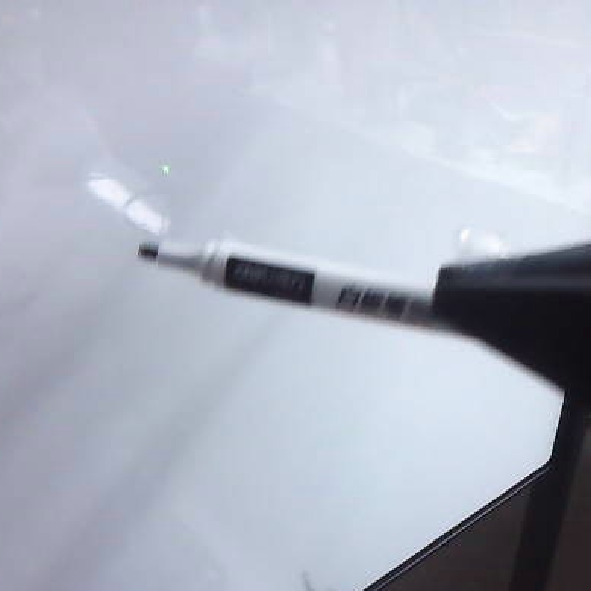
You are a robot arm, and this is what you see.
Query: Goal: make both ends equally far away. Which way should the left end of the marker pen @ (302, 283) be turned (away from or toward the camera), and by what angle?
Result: turn it 11 degrees toward the camera
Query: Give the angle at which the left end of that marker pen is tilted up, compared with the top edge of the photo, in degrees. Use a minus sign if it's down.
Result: 12
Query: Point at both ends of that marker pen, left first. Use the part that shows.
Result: (140, 248) and (450, 315)
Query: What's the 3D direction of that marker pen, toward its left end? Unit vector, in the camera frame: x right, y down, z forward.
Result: (-0.96, -0.20, 0.20)
